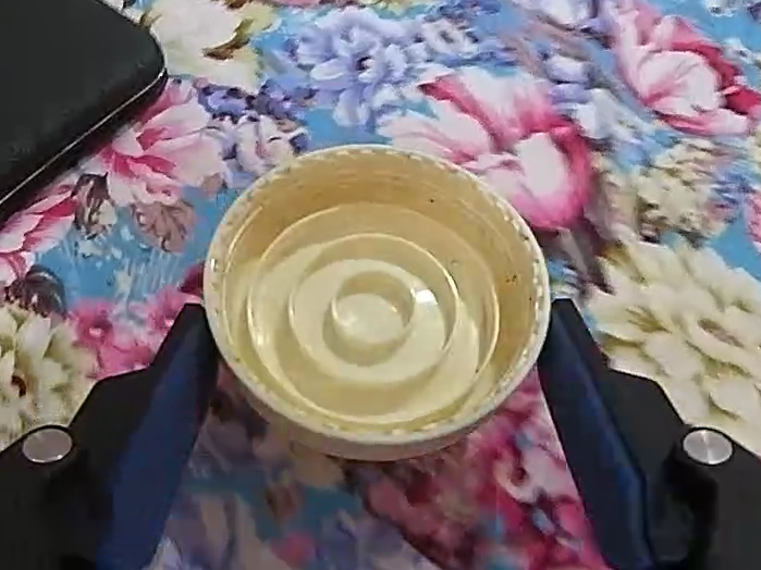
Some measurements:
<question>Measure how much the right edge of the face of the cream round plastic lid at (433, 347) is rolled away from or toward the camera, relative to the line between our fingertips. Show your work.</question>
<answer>Normal (right, down, forward): (0.07, -0.39, -0.92)
Line between the fingertips: (1.00, 0.00, 0.02)
Result: Away by 2°</answer>
